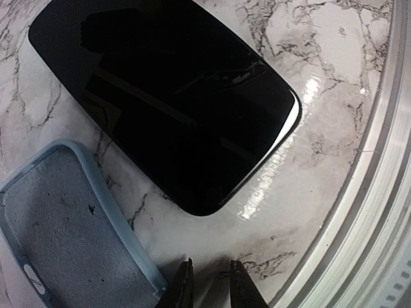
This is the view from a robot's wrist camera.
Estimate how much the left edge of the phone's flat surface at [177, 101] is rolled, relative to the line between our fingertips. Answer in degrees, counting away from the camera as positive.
-2

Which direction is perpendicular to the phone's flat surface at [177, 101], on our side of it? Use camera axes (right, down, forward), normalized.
(0.00, -0.01, -1.00)

